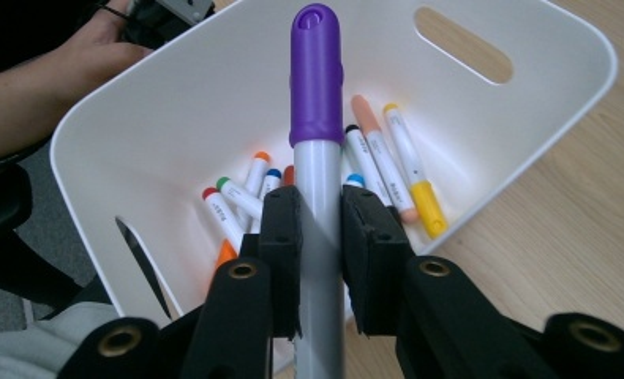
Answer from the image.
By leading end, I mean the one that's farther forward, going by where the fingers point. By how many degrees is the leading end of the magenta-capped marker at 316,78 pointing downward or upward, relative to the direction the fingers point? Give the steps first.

Ends: upper 312,4; lower 320,144
Axis, lower to upper (right, down, forward): [-0.05, -0.99, 0.14]
Fingers: [-0.06, -0.31, 0.95]
Result: Up by 64 degrees

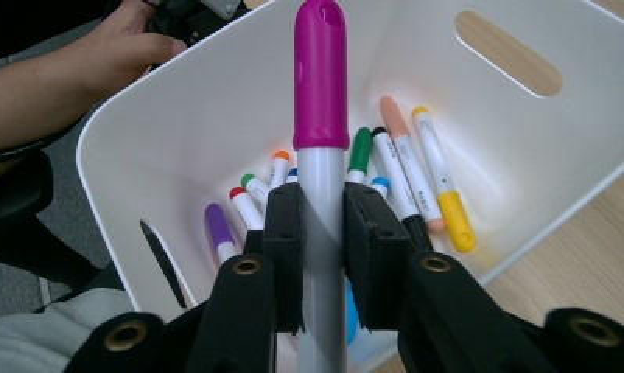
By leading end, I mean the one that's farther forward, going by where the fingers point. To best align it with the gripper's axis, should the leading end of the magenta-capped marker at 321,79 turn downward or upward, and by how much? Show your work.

Ends: upper 321,0; lower 322,149
Axis, lower to upper (right, down, forward): [-0.01, -1.00, 0.03]
Fingers: [-0.06, -0.31, 0.95]
Result: Turn it down by 71 degrees

